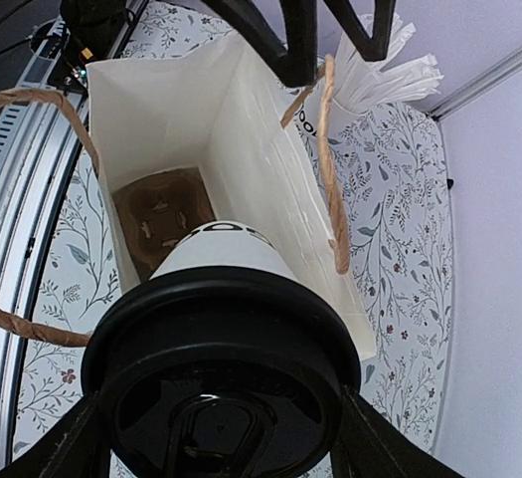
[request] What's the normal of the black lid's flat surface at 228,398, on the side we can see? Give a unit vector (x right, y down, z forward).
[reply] (0.15, 0.28, -0.95)
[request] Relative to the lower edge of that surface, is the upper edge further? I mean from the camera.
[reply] No.
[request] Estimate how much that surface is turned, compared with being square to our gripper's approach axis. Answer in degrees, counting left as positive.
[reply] -1
